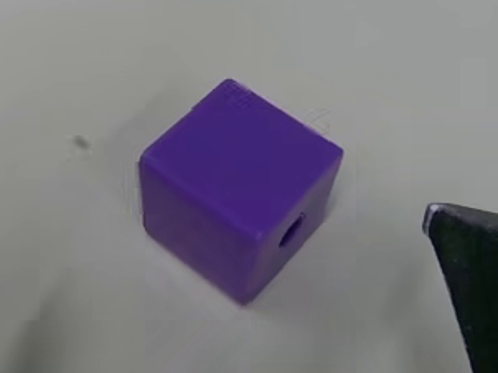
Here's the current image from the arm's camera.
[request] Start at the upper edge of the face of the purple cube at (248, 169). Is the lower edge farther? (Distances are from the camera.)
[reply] no
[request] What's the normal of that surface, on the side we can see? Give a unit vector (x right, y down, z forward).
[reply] [0.08, -0.56, -0.83]
